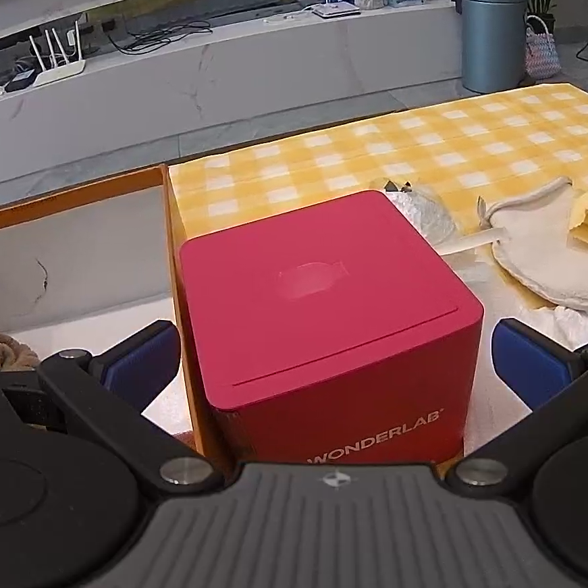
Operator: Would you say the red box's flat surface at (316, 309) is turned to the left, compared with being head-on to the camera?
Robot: Yes
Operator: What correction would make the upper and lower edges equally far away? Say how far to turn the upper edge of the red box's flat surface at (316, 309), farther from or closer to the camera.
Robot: Turn it closer to the camera by 47°
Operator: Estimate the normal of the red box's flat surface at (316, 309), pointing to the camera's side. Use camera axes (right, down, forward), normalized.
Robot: [-0.15, -0.74, -0.65]
